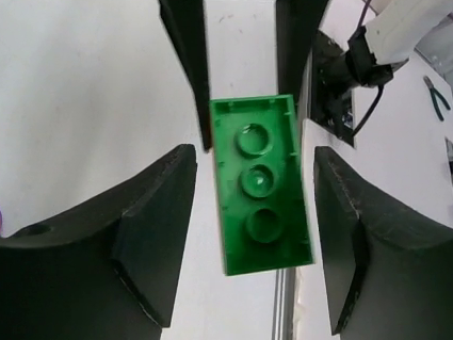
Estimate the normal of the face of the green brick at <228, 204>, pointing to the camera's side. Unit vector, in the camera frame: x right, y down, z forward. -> [0.01, -0.23, -0.97]
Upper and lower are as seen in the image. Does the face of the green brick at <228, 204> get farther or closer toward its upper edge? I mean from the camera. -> Farther.
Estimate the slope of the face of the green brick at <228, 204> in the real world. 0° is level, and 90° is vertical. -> 37 degrees.
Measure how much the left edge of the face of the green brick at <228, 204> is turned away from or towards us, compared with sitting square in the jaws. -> Towards us by 7 degrees.
